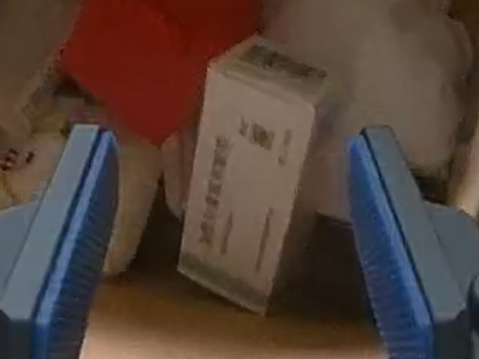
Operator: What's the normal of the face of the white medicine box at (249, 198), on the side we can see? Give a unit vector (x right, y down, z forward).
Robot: x=-0.50, y=0.47, z=-0.72
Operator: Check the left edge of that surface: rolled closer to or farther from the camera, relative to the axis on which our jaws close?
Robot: Farther
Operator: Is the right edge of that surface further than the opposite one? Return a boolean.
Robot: False
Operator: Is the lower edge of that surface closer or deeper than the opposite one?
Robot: Deeper
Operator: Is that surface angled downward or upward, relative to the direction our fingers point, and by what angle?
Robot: Down by 1°
